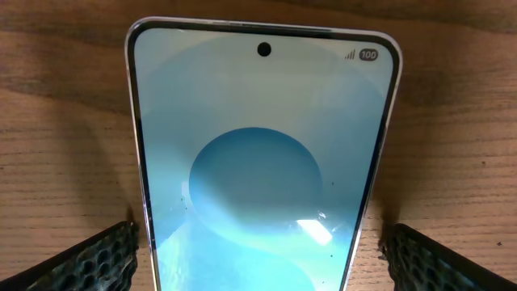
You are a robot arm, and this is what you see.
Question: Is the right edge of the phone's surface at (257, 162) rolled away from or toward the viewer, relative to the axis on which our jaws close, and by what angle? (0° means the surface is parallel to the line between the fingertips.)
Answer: 1 degree away

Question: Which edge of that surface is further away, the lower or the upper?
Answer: lower

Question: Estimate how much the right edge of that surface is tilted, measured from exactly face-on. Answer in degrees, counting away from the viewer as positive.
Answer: 0

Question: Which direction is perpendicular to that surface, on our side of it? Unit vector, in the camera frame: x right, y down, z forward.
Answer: x=0.01, y=0.34, z=-0.94

